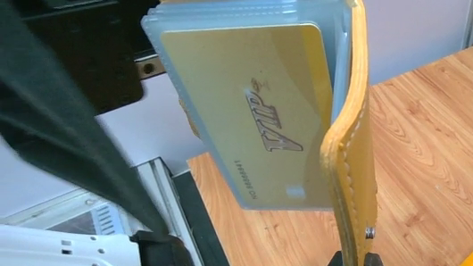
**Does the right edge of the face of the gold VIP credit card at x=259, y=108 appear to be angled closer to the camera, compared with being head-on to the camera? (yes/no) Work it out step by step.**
Normal (right, down, forward): [-0.30, 0.56, -0.77]
Result: yes

